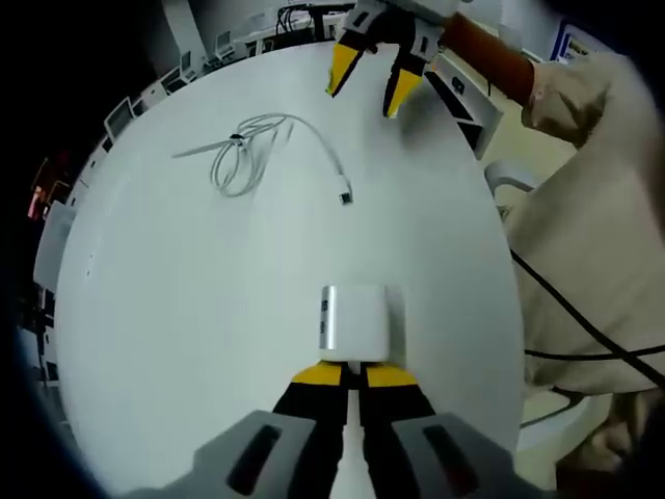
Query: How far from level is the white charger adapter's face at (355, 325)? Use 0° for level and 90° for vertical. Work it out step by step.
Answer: Normal (right, down, forward): [-0.12, -0.39, -0.91]
Up: [-0.14, -0.39, -0.91]
Result: 2 deg
